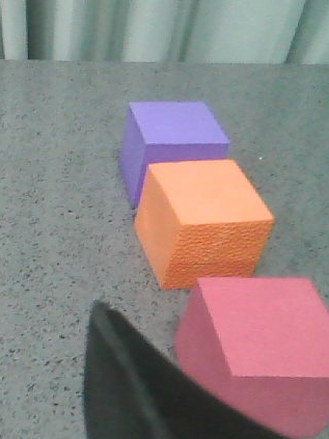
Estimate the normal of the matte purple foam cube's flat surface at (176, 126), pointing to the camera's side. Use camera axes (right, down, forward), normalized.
(0.19, -0.75, -0.63)
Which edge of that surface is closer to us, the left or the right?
left
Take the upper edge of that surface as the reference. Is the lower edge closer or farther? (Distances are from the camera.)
closer
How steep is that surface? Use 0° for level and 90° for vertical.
1°
